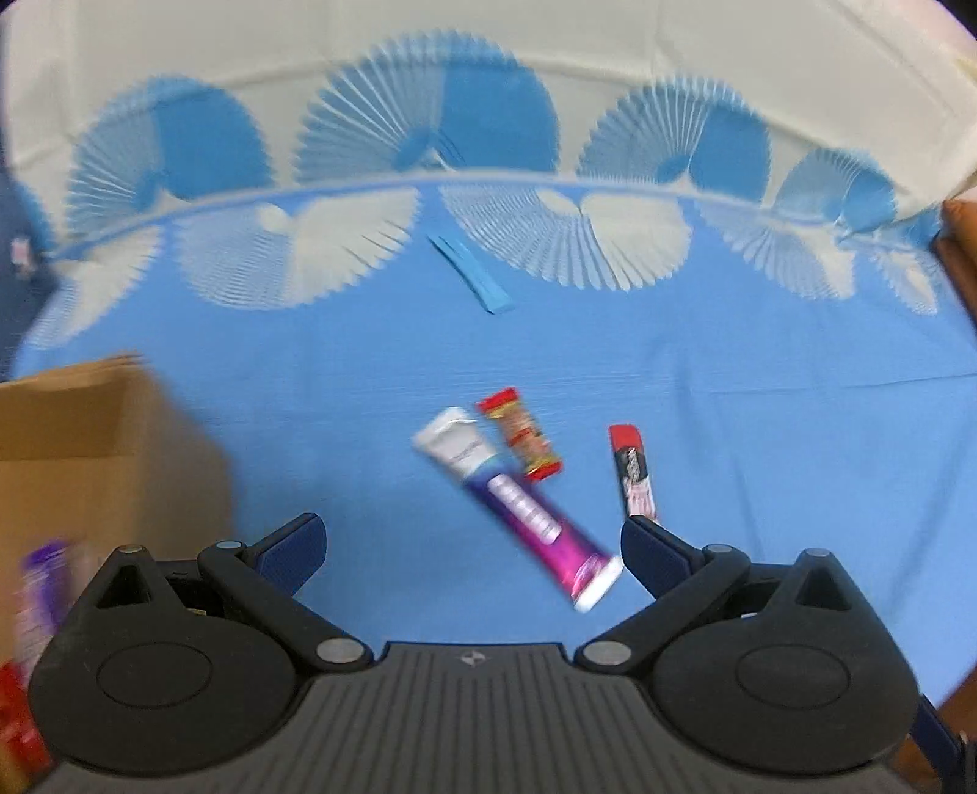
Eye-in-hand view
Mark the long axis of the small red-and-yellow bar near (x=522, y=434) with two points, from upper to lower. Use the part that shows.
(x=495, y=391) and (x=550, y=478)
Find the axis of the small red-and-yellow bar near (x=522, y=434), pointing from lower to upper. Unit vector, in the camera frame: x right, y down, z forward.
[-0.47, -0.75, 0.46]
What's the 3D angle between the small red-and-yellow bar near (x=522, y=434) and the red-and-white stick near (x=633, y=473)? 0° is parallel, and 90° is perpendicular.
25°
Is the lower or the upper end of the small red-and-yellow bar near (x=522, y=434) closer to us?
lower
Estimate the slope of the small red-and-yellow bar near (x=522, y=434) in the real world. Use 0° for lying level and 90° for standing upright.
3°
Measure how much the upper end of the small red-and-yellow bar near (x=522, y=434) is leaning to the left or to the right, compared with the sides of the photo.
32° left
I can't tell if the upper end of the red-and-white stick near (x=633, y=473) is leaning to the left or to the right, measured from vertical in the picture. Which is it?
left
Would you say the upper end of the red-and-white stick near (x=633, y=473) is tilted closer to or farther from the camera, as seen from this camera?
farther
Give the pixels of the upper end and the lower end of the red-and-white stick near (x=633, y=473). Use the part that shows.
(x=623, y=422) and (x=642, y=525)
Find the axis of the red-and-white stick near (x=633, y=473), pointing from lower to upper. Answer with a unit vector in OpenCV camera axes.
[-0.05, -0.85, 0.53]
